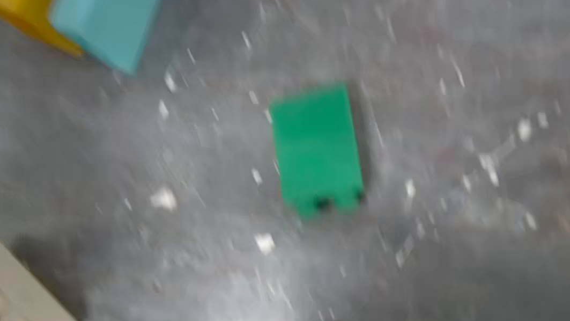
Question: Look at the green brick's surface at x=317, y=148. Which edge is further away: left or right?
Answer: left

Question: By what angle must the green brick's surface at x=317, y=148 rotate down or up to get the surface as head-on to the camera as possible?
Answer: turn it 14 degrees down

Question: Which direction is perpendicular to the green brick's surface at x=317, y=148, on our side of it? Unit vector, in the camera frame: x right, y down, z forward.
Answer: [-0.26, -0.20, -0.94]

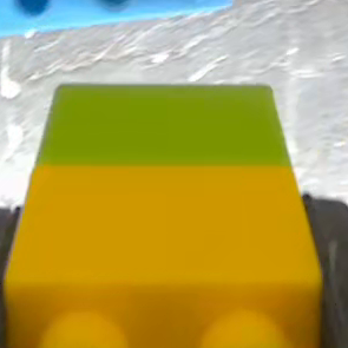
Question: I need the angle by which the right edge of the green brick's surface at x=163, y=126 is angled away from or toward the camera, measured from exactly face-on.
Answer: 3 degrees away

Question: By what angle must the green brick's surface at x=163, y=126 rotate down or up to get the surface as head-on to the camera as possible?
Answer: turn it 59 degrees down

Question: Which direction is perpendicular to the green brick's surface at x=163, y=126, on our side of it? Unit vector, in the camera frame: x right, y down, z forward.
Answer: [0.03, -0.84, -0.55]

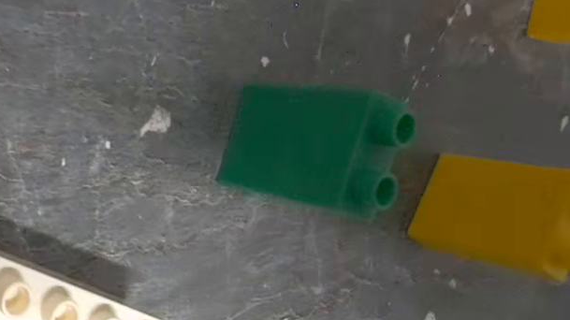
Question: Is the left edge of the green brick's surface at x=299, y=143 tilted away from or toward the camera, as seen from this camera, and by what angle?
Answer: 34 degrees away

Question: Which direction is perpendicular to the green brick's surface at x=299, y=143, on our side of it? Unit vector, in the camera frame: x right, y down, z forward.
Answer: [-0.56, -0.24, -0.80]

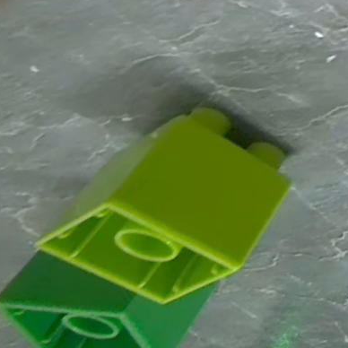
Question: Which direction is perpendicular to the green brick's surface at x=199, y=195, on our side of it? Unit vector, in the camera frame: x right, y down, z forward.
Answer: [0.35, -0.23, -0.91]

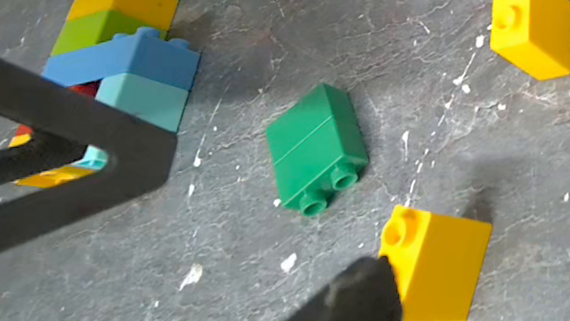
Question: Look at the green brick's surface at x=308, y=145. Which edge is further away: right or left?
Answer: left

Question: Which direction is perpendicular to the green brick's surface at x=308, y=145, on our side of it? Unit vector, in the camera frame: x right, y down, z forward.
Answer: [-0.68, -0.28, -0.68]

